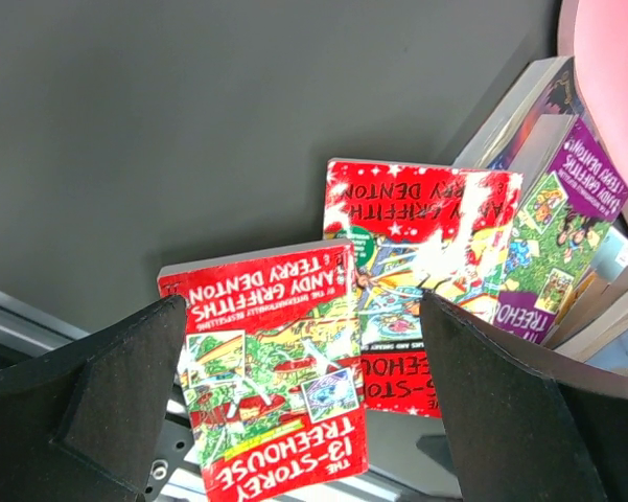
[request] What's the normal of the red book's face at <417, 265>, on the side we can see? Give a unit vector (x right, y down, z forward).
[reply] x=0.01, y=0.28, z=-0.96
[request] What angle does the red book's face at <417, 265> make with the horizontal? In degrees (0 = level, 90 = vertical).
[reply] 24°
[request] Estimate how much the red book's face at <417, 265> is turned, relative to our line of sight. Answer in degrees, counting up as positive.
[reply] -19
